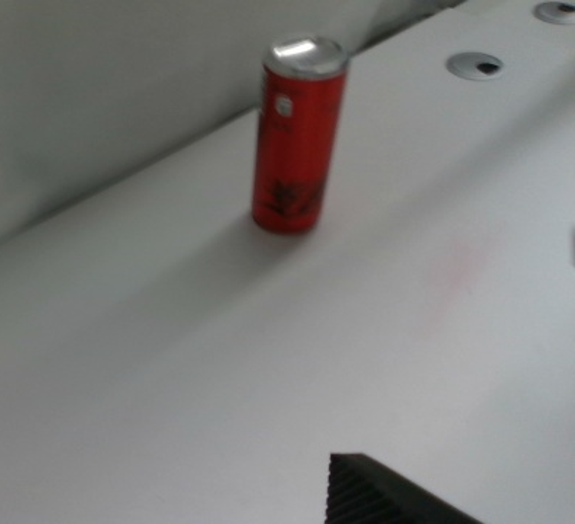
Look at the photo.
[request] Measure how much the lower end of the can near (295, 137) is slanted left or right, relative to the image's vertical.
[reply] 7 deg left
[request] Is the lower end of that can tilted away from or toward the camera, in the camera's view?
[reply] away from the camera
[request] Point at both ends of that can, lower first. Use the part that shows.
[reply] (284, 233) and (307, 35)
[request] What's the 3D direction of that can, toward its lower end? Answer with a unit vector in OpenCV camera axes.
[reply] x=-0.09, y=0.76, z=0.64
